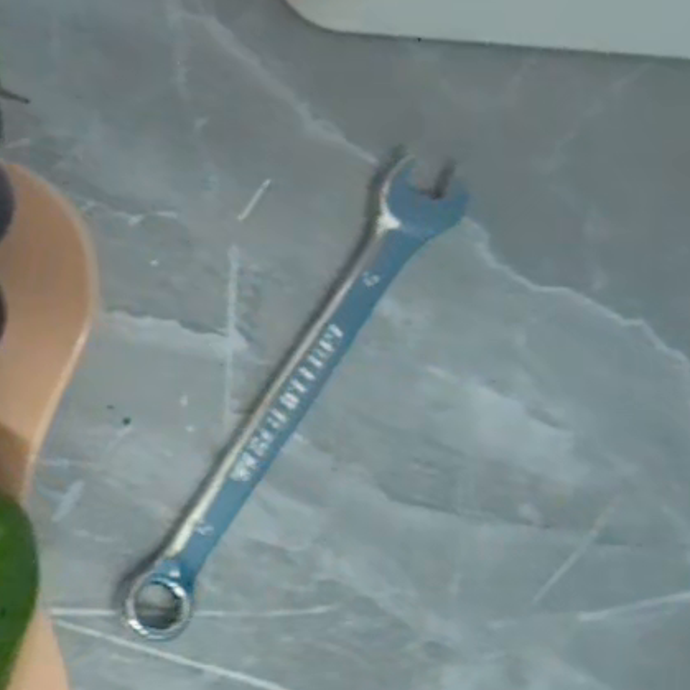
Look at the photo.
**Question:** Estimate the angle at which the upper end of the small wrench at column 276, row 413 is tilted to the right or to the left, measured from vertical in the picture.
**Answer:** Right by 34°

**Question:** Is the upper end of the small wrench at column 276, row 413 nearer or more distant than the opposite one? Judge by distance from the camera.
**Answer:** More distant

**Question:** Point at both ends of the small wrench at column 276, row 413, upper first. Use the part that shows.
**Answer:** column 444, row 162 and column 132, row 630

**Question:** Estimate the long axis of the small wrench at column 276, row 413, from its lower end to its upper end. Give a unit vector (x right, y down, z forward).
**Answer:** (0.45, -0.82, 0.35)

